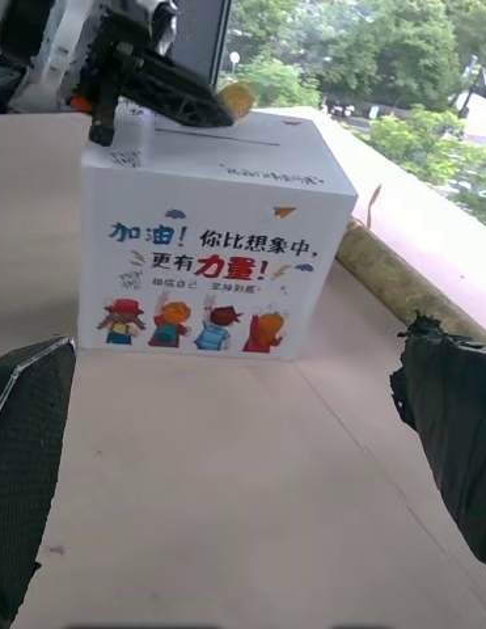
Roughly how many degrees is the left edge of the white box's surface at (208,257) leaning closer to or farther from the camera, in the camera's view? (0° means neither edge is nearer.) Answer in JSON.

{"direction": "closer", "degrees": 6}

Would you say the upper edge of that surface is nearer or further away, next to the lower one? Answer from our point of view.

nearer

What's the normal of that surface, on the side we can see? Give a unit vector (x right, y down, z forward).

x=0.14, y=0.59, z=-0.80

